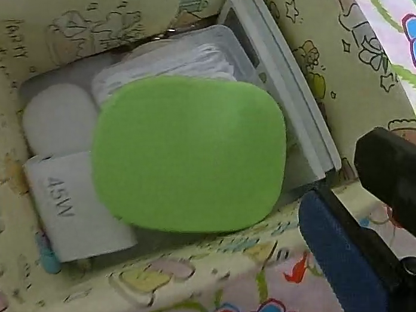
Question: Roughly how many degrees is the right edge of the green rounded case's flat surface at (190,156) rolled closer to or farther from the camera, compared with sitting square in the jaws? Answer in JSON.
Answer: {"direction": "closer", "degrees": 1}

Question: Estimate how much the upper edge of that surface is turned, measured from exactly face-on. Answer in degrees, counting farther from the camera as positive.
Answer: -3

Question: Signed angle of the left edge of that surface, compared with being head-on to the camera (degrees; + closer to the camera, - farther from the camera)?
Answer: 7

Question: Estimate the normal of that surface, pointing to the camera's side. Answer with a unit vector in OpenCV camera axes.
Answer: x=0.18, y=0.04, z=-0.98

